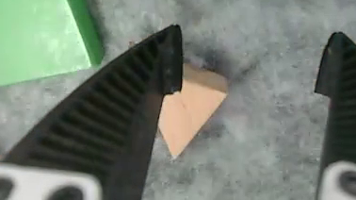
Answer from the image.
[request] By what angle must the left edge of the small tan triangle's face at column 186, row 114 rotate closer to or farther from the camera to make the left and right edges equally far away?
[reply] turn it closer to the camera by 6 degrees
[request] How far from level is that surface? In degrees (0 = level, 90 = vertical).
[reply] 1 degree
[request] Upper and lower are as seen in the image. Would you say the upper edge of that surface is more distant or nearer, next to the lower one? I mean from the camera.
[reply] nearer
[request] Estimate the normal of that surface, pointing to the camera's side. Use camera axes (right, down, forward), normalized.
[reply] (-0.10, 0.60, -0.79)
